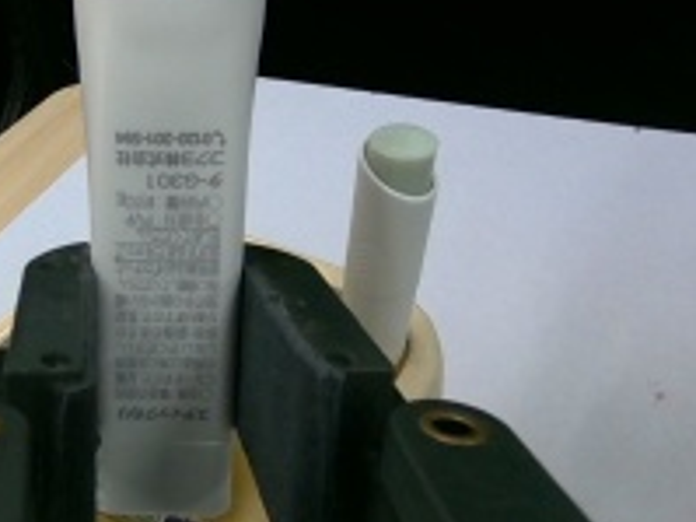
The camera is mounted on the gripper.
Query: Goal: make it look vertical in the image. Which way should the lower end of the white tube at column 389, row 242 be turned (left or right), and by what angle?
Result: turn it right by 6 degrees
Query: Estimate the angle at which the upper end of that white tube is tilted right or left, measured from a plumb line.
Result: right by 3 degrees
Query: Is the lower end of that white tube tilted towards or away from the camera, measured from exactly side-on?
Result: away from the camera
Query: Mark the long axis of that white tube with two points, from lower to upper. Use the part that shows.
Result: column 376, row 360 and column 401, row 124
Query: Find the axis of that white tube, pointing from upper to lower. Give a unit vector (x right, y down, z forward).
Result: (-0.06, 0.81, 0.59)
